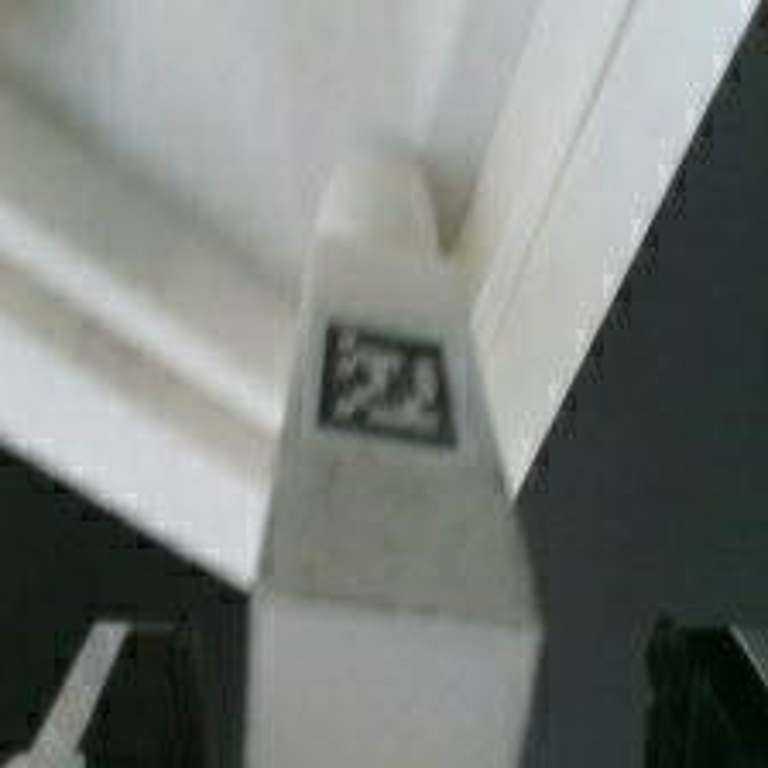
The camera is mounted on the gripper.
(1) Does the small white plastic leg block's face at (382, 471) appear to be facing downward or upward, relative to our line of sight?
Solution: Up
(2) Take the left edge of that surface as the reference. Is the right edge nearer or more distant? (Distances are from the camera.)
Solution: More distant
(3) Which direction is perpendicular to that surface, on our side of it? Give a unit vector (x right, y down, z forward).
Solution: [0.13, -0.87, -0.48]
